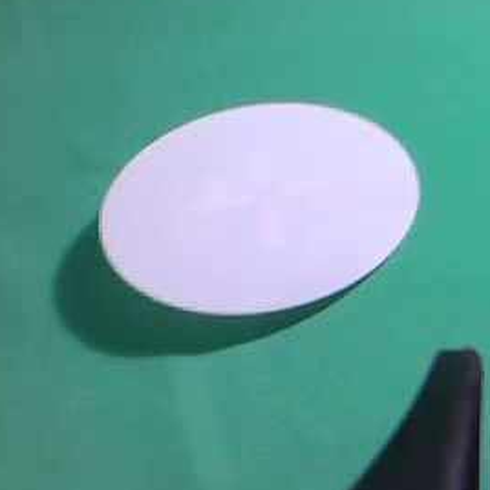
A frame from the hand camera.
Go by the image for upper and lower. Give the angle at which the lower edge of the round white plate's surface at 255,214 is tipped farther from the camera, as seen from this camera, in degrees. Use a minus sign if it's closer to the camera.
-47
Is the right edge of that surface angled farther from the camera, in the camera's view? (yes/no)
No
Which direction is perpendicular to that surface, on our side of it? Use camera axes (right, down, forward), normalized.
(-0.19, -0.70, -0.69)
